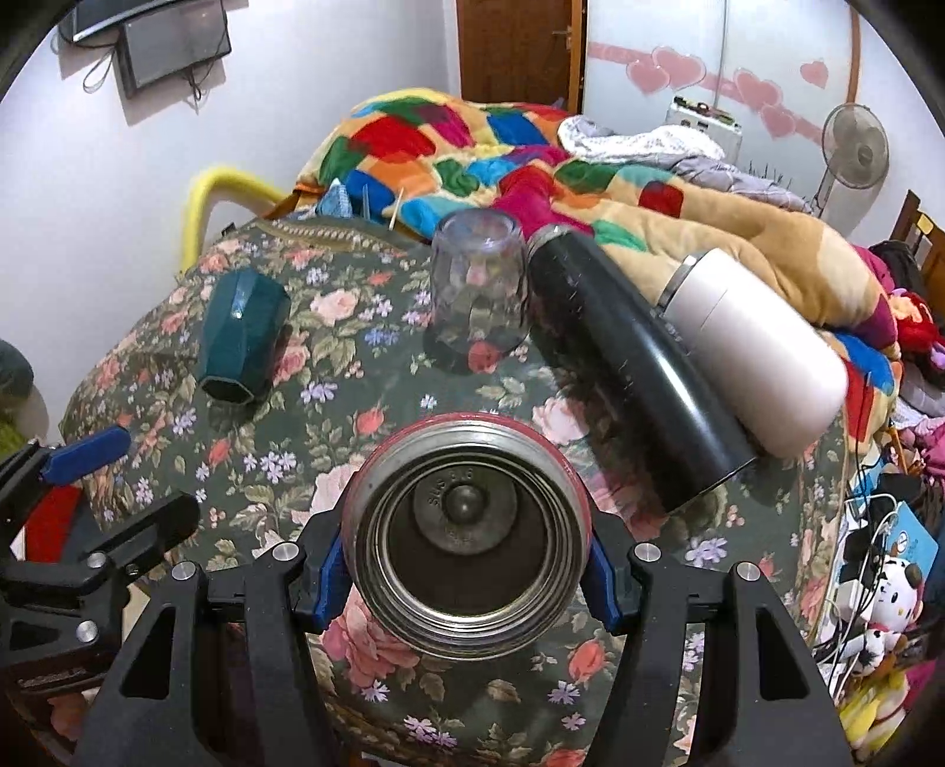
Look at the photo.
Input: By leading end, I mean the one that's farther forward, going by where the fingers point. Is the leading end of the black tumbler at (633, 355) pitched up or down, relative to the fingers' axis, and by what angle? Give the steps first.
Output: Ends: upper (534, 234); lower (715, 487)
Axis, lower to upper (right, down, forward): [-0.31, -0.76, 0.57]
Fingers: [-0.03, -0.24, 0.97]
Result: Up by 39 degrees.
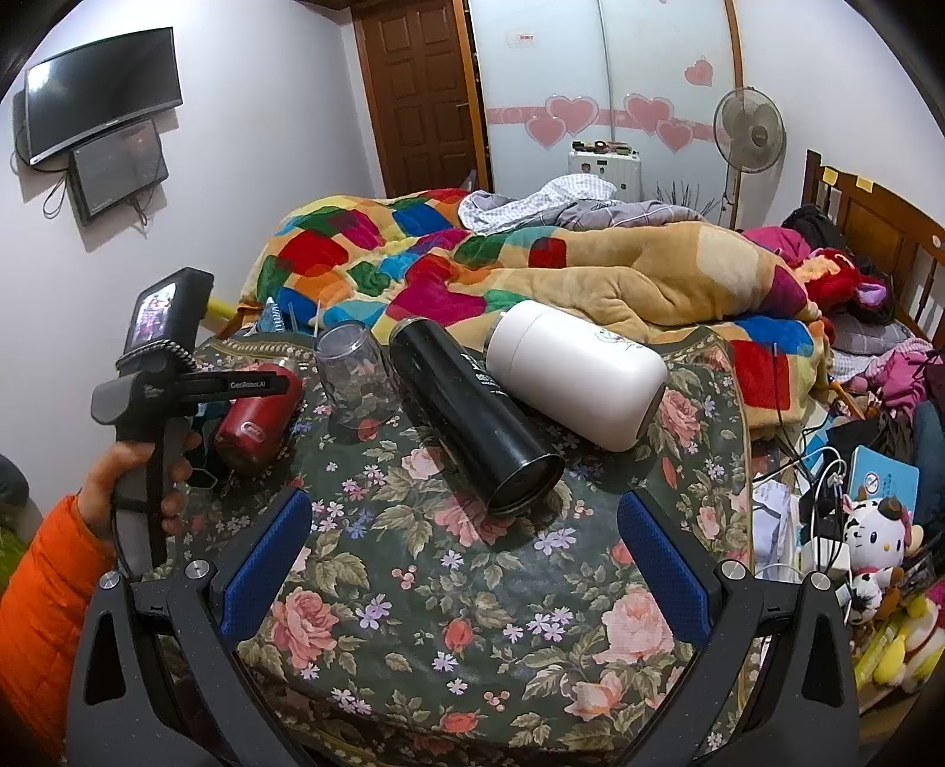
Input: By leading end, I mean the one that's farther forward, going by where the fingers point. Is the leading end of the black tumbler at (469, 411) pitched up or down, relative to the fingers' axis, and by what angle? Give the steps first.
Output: Ends: upper (401, 321); lower (536, 502)
Axis, lower to upper (right, down, forward): [-0.47, -0.58, 0.67]
Fingers: [-0.03, -0.24, 0.97]
Result: Up by 26 degrees.
